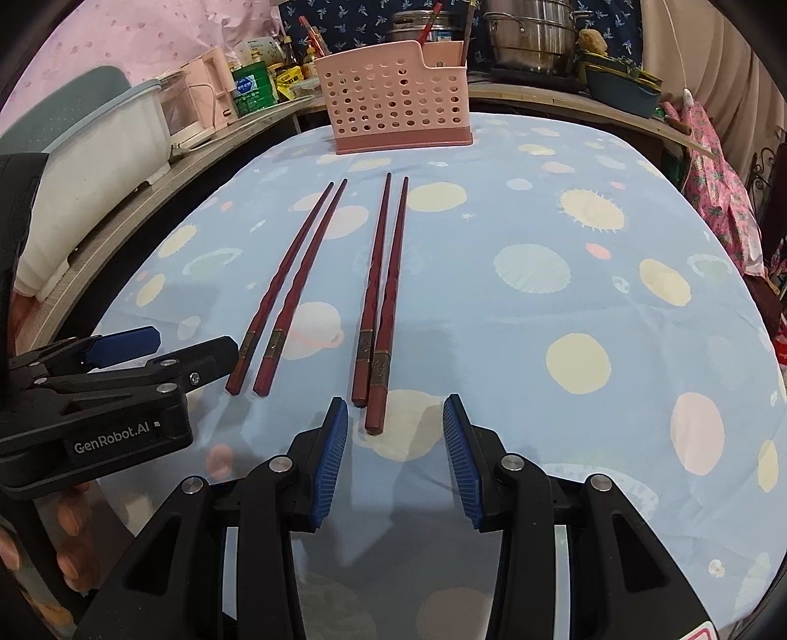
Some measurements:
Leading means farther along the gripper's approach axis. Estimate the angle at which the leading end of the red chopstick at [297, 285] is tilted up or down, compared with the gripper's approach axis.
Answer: 37 deg up
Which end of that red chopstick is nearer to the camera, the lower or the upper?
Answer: The lower end
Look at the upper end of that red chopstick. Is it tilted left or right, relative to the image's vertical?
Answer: Right
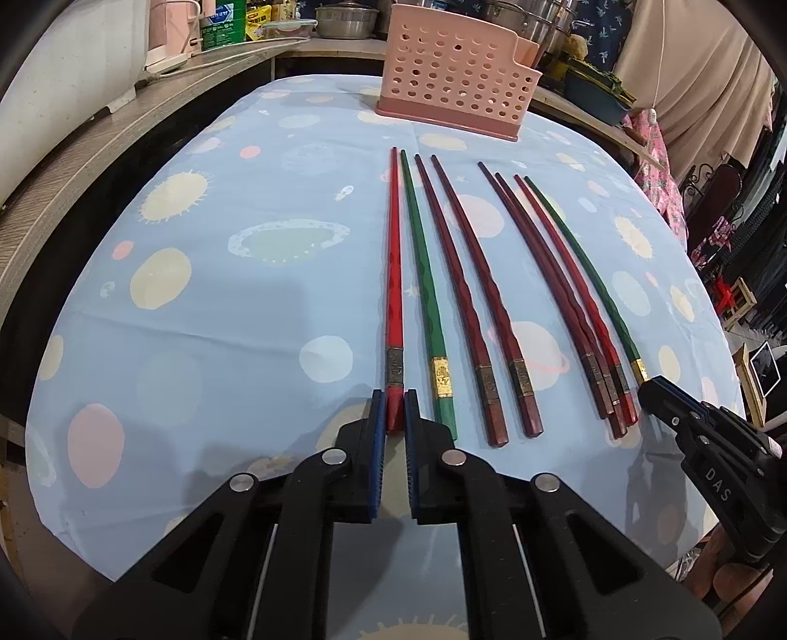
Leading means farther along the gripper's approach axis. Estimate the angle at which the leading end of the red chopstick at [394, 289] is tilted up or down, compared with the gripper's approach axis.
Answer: 43 deg up
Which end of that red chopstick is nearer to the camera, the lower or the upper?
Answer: The lower end
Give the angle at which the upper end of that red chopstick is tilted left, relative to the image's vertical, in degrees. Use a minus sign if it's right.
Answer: 0
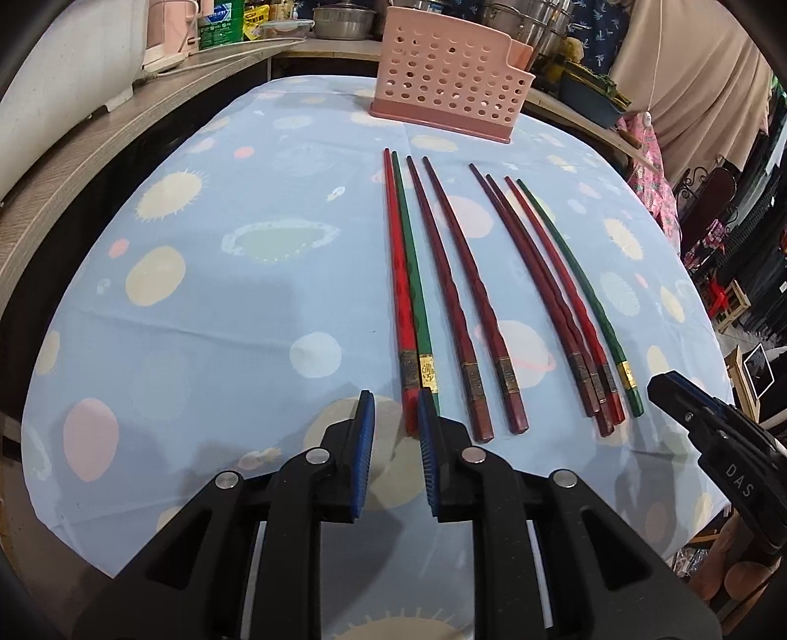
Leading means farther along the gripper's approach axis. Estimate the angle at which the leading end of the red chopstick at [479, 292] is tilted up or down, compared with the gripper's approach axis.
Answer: 44 deg up
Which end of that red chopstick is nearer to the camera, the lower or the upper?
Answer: The lower end
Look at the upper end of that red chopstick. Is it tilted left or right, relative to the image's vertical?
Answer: Left
